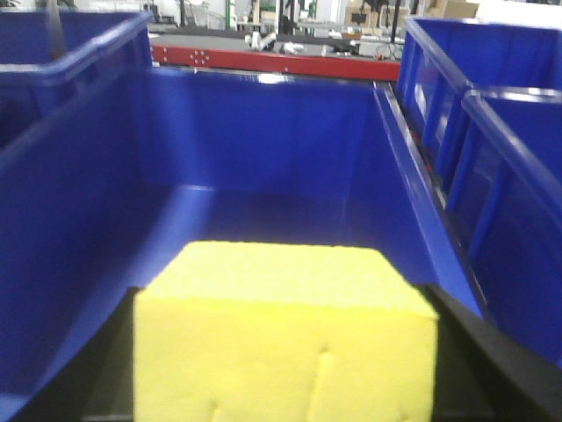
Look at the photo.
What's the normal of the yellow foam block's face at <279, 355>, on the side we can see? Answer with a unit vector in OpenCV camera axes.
[0.02, 0.17, -0.98]
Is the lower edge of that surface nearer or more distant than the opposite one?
more distant
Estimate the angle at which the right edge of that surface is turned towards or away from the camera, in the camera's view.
1° away from the camera
